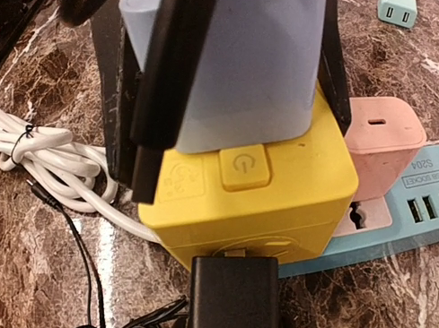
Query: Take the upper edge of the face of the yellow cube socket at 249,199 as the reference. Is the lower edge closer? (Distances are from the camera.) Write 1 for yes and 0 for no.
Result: 1
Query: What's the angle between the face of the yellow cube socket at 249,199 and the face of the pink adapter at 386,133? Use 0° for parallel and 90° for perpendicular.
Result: 7 degrees
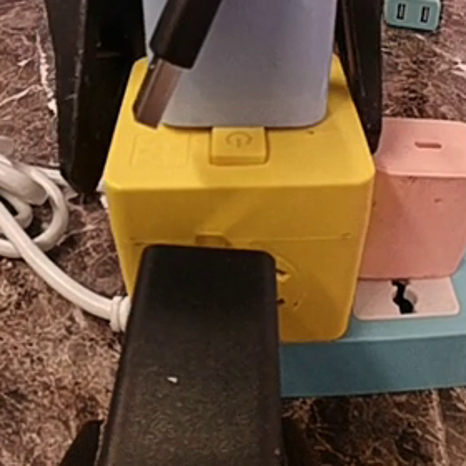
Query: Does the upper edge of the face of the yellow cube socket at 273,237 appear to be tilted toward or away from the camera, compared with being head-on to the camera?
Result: toward the camera
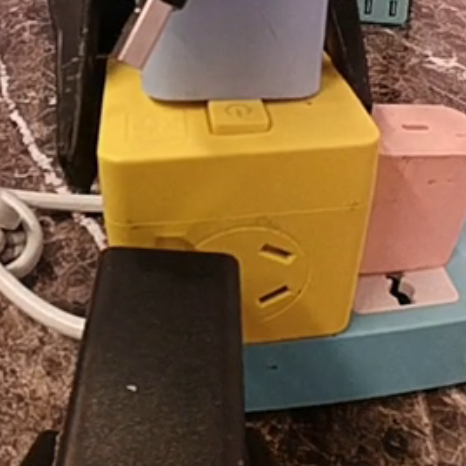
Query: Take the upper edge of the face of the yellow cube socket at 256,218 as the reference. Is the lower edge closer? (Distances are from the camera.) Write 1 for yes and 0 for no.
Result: 0
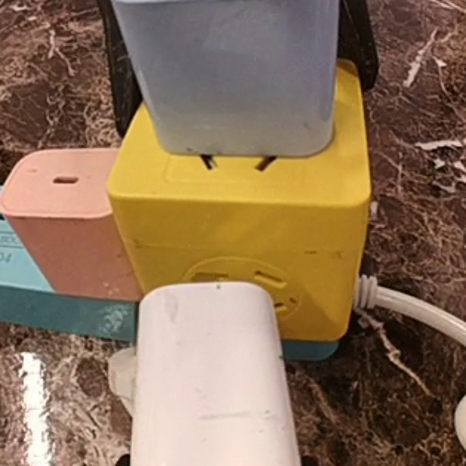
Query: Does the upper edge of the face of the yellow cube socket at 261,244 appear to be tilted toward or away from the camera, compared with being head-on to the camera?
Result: toward the camera
